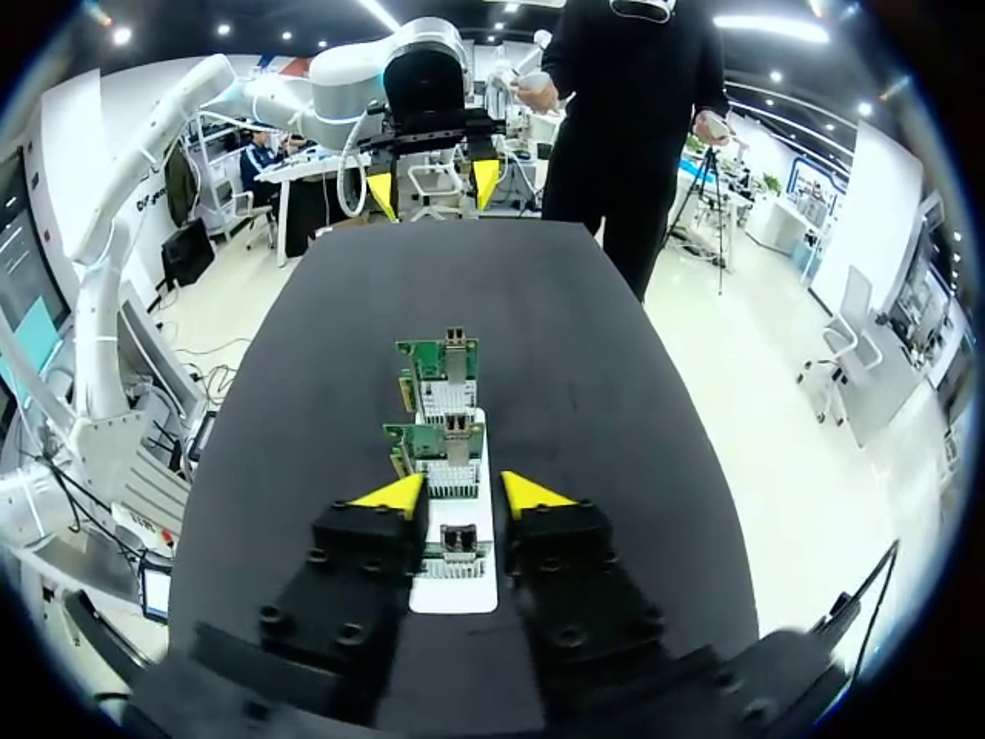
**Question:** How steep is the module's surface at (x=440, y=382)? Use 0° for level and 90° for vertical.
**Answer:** 82 degrees

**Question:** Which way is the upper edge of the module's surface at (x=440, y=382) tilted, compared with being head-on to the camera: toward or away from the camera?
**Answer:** toward

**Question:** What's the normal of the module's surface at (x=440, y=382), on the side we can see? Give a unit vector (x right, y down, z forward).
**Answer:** (0.00, 0.65, -0.76)

